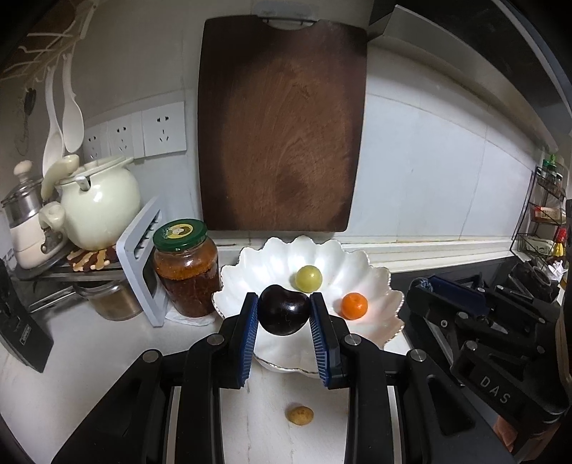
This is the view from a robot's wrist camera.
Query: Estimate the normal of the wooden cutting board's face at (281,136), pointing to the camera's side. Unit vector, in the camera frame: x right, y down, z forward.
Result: x=0.08, y=0.47, z=-0.88
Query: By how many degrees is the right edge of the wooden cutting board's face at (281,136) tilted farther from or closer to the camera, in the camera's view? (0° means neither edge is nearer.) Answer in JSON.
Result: {"direction": "farther", "degrees": 4}
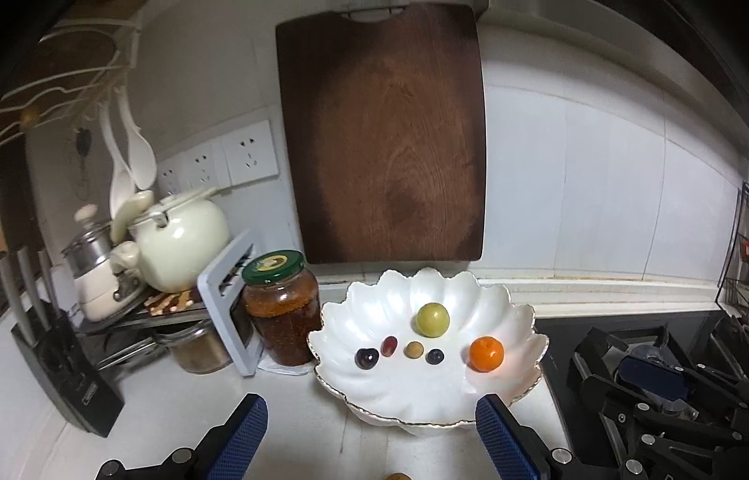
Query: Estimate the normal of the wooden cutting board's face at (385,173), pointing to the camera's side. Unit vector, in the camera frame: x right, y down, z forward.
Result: x=-0.10, y=0.34, z=-0.93
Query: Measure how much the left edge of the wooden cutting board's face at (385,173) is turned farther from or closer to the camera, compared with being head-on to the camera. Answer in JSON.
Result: {"direction": "farther", "degrees": 4}
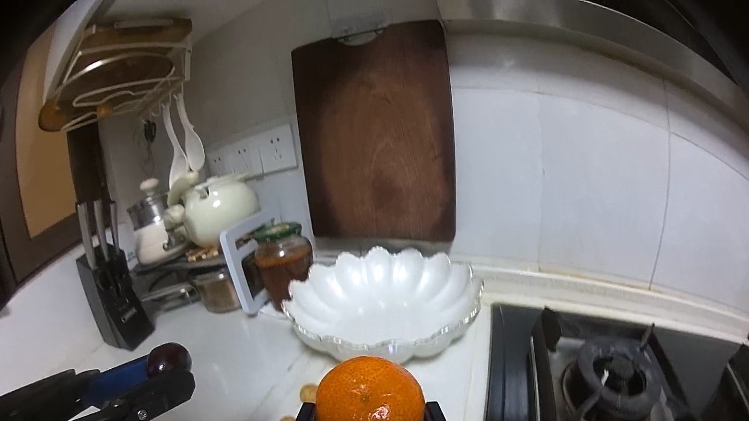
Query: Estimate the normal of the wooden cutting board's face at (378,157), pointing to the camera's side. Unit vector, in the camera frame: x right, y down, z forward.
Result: x=-0.35, y=0.21, z=-0.91
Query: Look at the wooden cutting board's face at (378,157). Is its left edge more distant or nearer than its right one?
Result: More distant.
